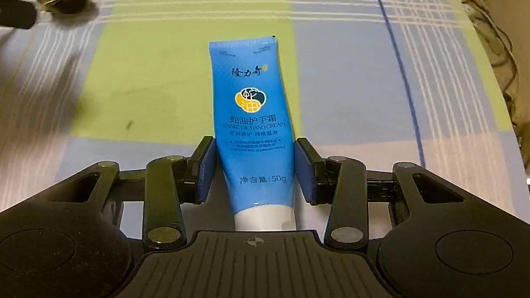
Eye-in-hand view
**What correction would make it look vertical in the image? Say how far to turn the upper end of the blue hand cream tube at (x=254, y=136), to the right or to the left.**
Turn it 7 deg right.

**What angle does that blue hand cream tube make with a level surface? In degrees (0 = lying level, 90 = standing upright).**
4 deg.

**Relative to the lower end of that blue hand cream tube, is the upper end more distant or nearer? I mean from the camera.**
More distant.

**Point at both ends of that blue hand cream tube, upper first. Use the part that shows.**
(x=242, y=38) and (x=266, y=233)

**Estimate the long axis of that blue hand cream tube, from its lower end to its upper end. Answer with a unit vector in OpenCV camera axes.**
[-0.13, -0.92, 0.37]

